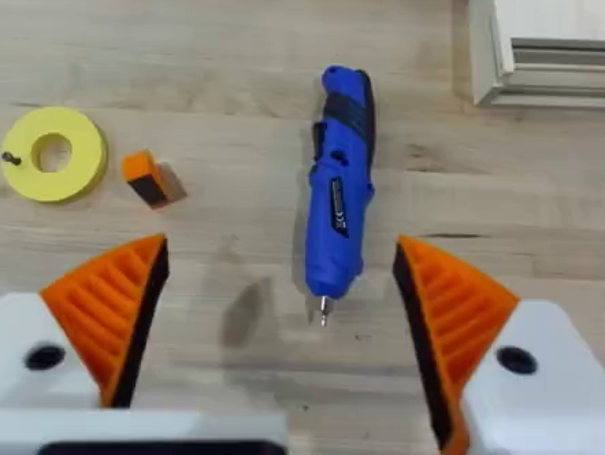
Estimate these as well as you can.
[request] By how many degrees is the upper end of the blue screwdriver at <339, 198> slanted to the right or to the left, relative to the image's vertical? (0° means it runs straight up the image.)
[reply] 7° right
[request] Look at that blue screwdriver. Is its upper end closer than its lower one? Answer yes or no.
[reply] no
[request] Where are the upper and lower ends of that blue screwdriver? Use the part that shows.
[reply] <355, 67> and <323, 325>
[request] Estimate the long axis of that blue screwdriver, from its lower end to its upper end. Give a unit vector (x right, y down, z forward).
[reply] [0.14, -0.96, 0.23]
